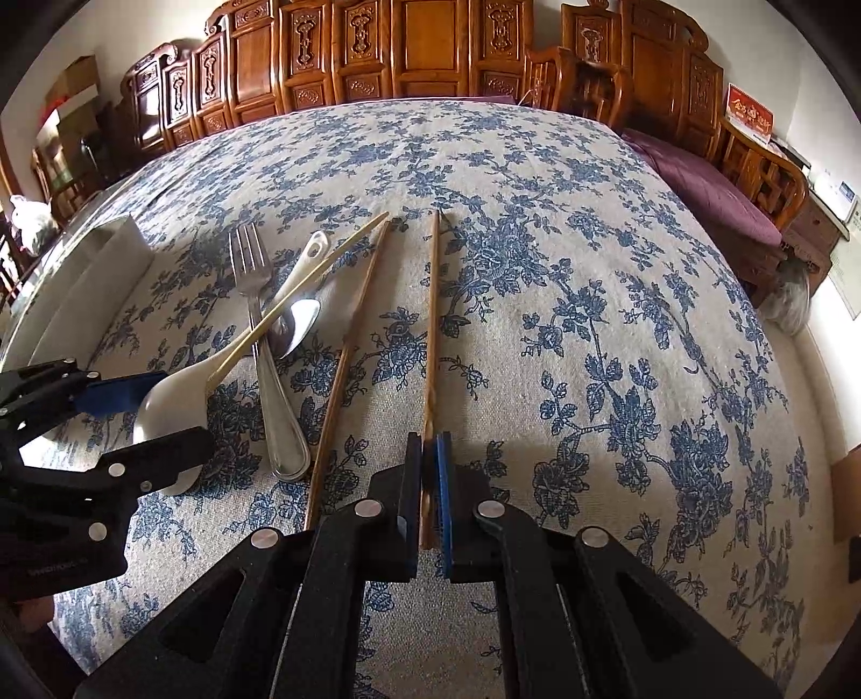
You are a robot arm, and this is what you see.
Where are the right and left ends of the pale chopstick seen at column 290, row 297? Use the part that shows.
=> column 387, row 211 and column 204, row 393
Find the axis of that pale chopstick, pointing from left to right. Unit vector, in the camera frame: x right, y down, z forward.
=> [0.46, -0.71, 0.54]
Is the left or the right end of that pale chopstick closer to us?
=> Left.
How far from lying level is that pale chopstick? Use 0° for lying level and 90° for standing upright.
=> 3°.
